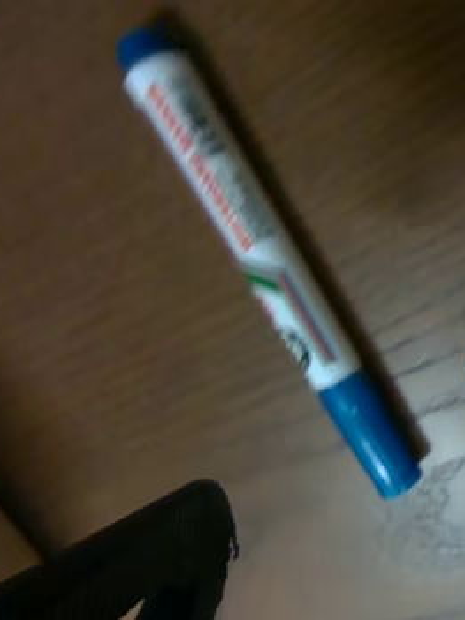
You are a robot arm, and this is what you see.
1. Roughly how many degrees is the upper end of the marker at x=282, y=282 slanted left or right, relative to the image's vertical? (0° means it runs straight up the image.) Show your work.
Ends: upper x=136, y=30; lower x=404, y=491
Result: 30° left
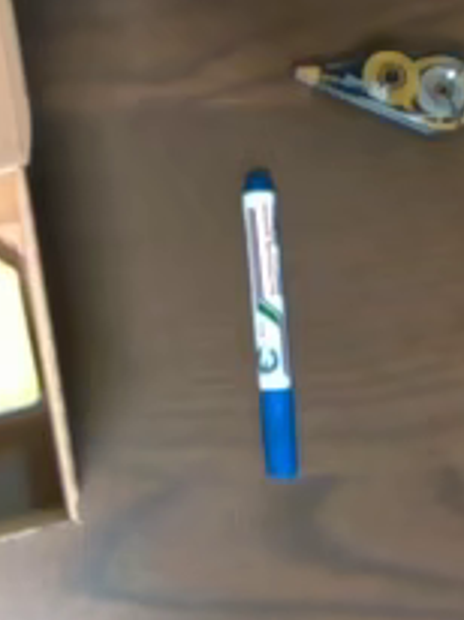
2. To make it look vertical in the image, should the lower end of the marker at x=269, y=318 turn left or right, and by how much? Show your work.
Ends: lower x=283, y=477; upper x=256, y=169
Result: Turn it 5° left
